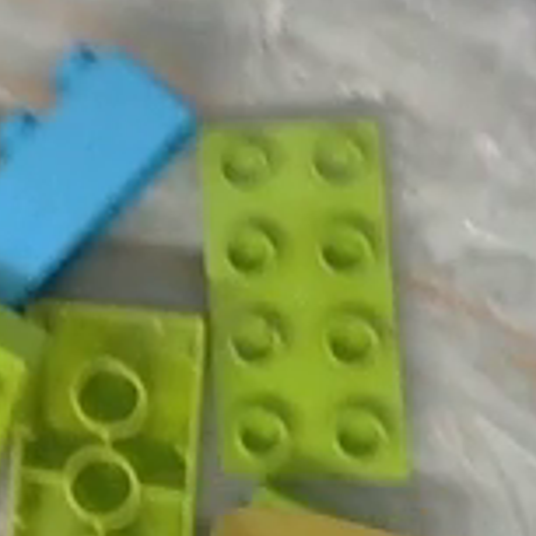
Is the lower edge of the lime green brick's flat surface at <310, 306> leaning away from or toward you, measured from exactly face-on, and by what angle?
0°.
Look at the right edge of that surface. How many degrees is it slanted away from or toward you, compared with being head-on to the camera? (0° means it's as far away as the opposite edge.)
Away by 1°.
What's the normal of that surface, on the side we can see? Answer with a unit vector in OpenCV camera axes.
(0.00, -0.03, -1.00)
